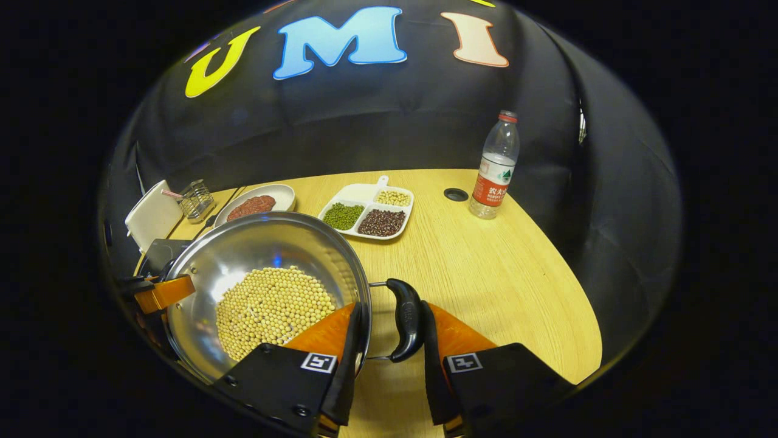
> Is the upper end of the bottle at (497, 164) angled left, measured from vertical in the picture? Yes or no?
No.
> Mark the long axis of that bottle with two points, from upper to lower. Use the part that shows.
(508, 111) and (480, 217)
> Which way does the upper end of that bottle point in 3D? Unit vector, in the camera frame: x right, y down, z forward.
(0.09, -0.86, -0.51)
